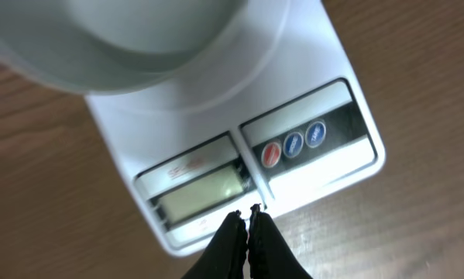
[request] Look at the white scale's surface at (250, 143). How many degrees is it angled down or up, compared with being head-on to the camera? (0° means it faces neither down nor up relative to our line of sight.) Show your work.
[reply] Normal (right, down, forward): (-0.10, 0.13, -0.99)
Result: 8 degrees down
